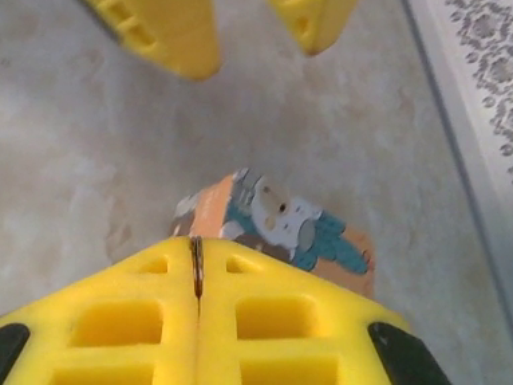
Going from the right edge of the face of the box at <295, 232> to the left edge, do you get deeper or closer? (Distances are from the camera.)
Closer
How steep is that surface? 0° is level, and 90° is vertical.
0°
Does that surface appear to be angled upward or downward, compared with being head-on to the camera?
Up
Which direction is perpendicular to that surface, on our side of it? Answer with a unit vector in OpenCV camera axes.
x=0.62, y=-0.24, z=-0.74
